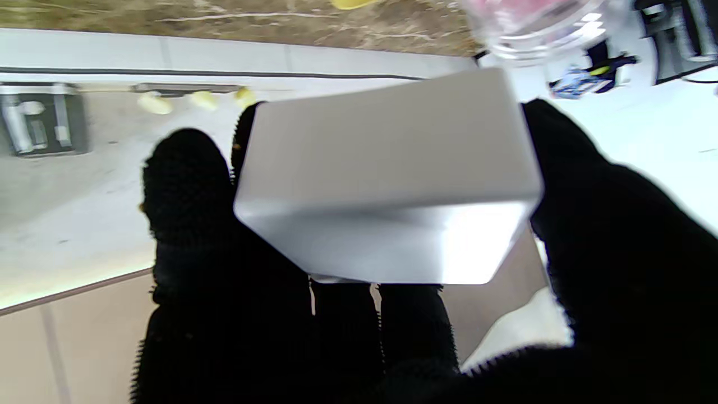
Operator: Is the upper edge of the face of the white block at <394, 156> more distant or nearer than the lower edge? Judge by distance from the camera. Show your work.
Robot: Normal (right, down, forward): (-0.15, -0.37, -0.92)
Result: More distant
